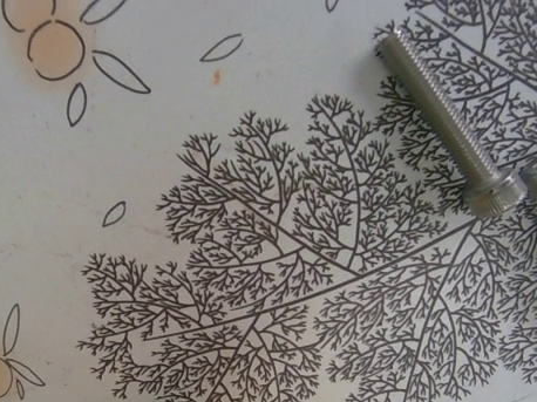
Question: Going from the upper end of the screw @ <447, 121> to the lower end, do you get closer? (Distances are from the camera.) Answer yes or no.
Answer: No

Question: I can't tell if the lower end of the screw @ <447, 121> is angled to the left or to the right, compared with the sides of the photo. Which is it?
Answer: Right

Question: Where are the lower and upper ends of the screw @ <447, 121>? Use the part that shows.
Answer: <505, 211> and <389, 33>

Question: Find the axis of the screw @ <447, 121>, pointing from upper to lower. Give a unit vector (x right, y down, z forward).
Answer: (0.58, 0.81, 0.11)

